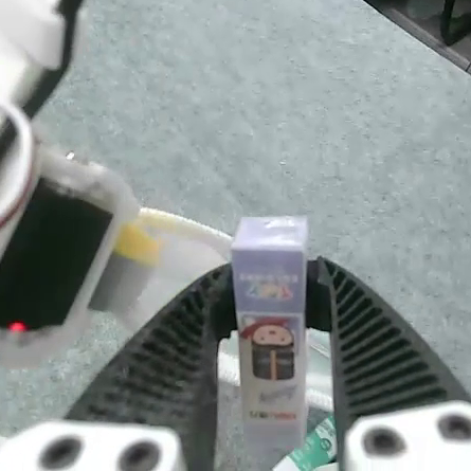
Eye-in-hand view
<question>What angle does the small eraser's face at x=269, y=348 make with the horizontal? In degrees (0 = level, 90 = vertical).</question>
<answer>57 degrees.</answer>
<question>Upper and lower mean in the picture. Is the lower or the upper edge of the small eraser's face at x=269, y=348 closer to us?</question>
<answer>The upper edge.</answer>
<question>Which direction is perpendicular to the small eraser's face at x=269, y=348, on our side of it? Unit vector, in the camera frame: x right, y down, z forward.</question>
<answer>(-0.15, 0.41, -0.90)</answer>
